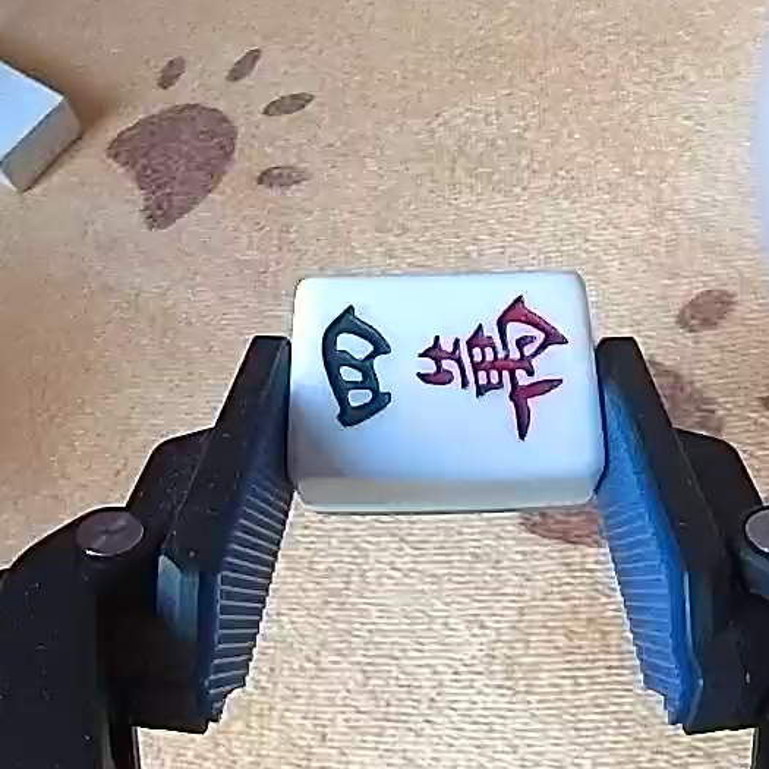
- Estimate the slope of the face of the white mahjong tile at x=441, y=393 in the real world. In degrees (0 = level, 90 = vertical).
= 13°.
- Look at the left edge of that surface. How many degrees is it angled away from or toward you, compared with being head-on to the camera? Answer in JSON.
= {"direction": "away", "degrees": 1}
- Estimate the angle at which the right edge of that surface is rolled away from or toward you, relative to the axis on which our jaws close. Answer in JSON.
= {"direction": "none", "degrees": 0}
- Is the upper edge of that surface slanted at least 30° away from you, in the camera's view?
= No.
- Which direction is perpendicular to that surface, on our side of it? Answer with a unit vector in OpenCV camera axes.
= (-0.07, -0.34, -0.94)
